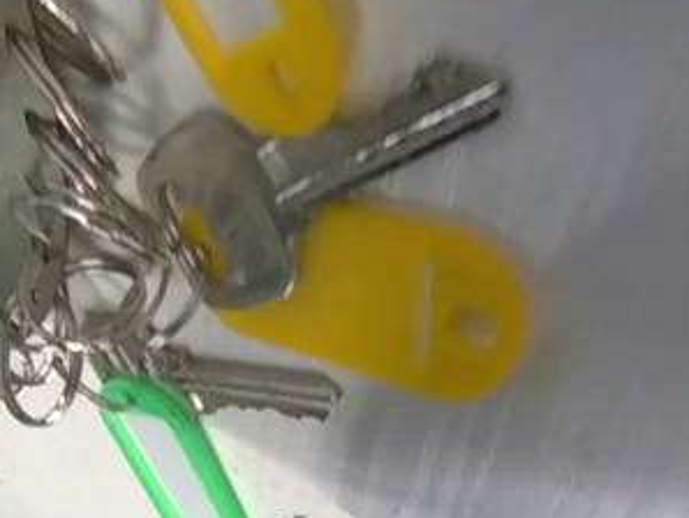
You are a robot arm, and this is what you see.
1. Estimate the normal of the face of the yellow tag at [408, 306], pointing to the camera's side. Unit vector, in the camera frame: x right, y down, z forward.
x=-0.52, y=0.53, z=-0.67
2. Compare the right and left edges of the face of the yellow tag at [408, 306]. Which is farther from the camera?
left
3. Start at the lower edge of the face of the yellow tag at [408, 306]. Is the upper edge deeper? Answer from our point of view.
no
